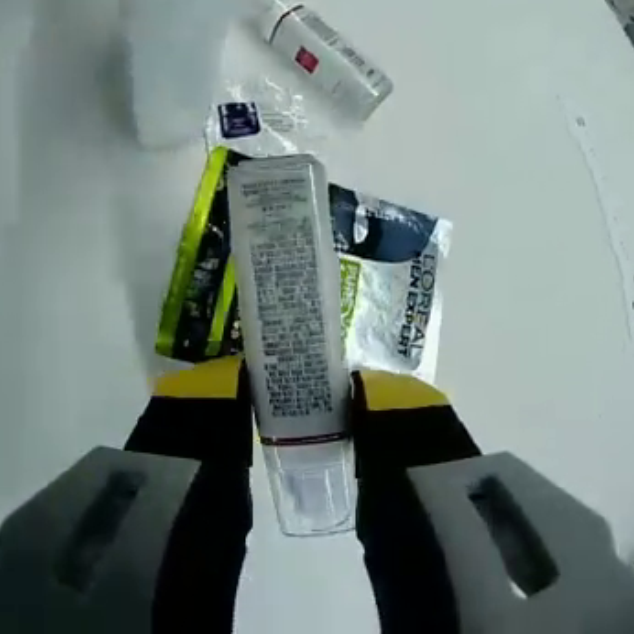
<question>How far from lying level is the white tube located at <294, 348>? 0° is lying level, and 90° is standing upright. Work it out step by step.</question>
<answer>Ends: upper <279, 157>; lower <313, 534>
Axis, lower to upper (right, down, forward): (-0.08, -0.99, -0.15)
Up: (0.35, -0.02, -0.94)
Result: 8 degrees.</answer>
